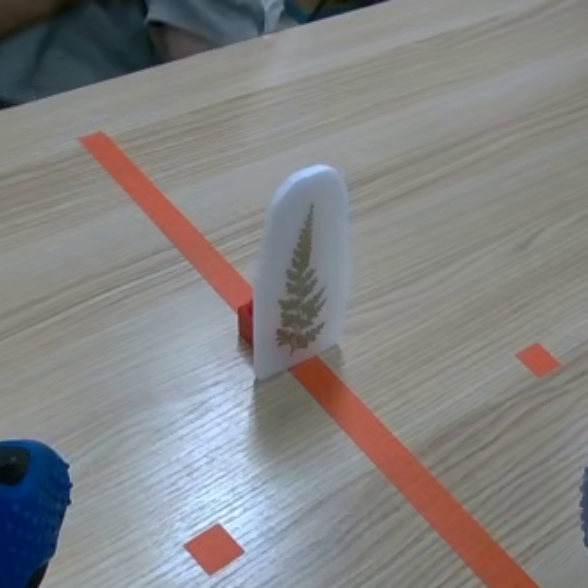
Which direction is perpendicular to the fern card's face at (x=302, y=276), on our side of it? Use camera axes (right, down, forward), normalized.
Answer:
[0.54, 0.60, -0.60]
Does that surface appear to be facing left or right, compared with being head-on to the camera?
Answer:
Right
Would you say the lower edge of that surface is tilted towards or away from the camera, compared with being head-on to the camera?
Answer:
Away
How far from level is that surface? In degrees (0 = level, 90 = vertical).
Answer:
88°
